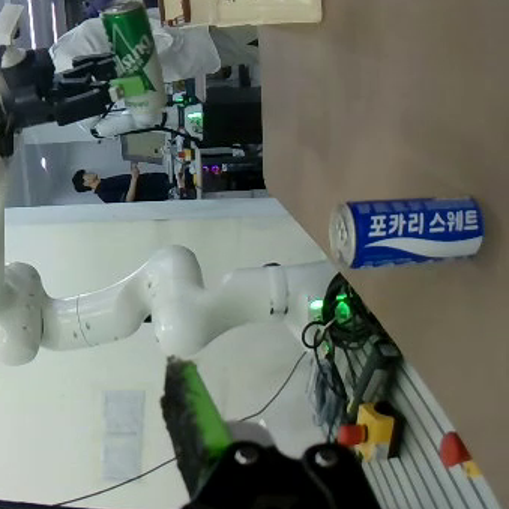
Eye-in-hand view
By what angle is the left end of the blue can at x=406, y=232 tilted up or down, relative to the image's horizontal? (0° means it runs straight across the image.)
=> 4° down
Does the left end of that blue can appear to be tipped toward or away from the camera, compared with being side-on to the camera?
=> toward
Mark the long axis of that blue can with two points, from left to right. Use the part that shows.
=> x=330, y=238 and x=482, y=227
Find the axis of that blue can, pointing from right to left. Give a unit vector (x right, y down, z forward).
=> [-0.98, 0.06, -0.19]
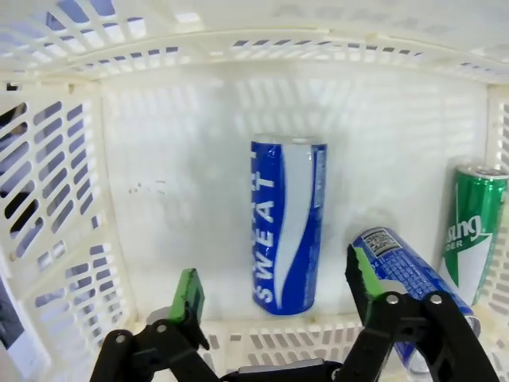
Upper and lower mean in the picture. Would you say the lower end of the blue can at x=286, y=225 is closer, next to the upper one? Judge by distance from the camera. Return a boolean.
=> false
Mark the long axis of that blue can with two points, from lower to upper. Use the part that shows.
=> x=281, y=315 and x=289, y=135
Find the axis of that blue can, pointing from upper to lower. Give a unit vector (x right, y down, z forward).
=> [0.00, 0.96, 0.29]
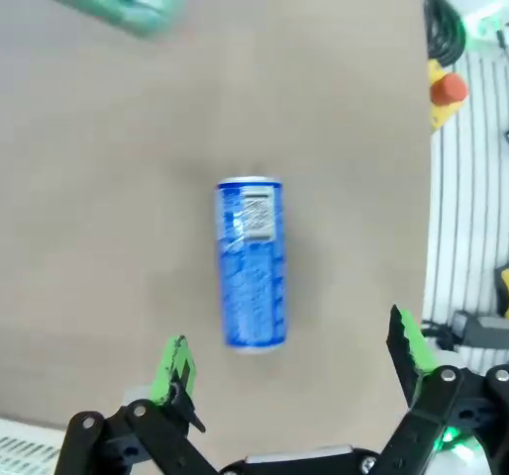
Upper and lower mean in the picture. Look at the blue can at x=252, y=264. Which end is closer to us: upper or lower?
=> upper
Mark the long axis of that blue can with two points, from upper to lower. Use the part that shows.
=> x=247, y=176 and x=259, y=351
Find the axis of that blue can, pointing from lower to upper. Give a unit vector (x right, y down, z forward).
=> [-0.07, -0.99, -0.10]
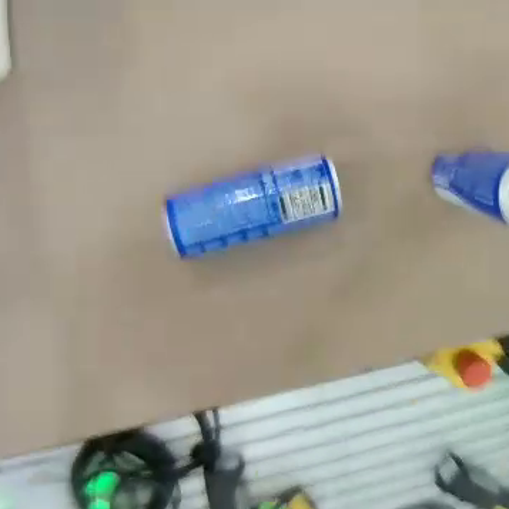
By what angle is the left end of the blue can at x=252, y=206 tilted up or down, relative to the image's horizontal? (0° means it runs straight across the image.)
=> 16° down
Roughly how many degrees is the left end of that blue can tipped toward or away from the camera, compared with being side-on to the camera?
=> 1° away
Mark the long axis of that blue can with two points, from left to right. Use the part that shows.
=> x=167, y=232 and x=338, y=184
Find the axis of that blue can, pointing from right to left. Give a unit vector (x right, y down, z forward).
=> [-0.96, 0.27, 0.03]
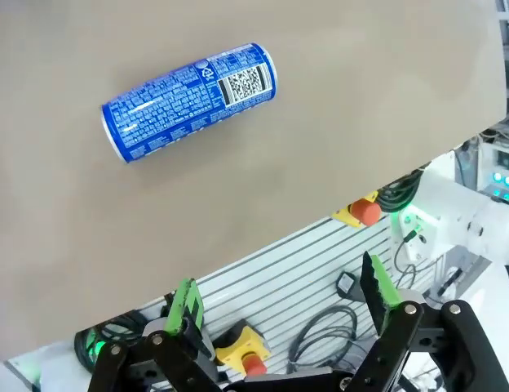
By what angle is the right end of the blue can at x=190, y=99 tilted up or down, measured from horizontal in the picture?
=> 24° up
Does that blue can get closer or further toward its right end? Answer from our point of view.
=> further
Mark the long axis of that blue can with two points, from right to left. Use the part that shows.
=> x=273, y=65 and x=109, y=140
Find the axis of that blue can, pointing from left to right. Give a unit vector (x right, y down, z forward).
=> [0.87, -0.46, 0.19]
